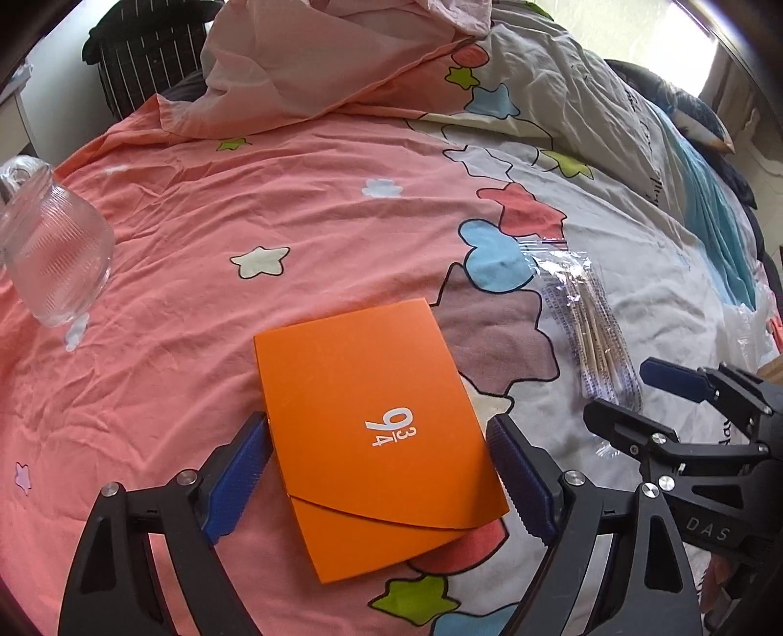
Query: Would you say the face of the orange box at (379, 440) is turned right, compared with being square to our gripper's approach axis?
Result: Yes
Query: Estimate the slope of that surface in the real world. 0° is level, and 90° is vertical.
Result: 2 deg
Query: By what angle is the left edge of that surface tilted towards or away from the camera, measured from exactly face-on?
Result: Towards the camera by 7 deg
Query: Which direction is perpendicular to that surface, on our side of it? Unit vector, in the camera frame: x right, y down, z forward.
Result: [0.15, -0.48, -0.86]
